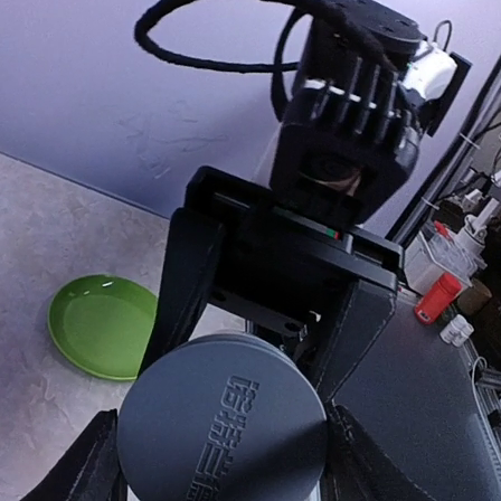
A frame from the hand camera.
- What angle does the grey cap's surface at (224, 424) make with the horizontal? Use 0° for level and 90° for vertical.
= 43°
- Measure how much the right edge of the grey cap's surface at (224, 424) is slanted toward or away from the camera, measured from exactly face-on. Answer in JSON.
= {"direction": "away", "degrees": 2}
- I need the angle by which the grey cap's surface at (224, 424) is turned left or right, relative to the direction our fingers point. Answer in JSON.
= {"direction": "right", "degrees": 2}
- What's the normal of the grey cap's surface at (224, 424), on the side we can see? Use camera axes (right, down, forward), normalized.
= [0.09, -0.26, -0.96]
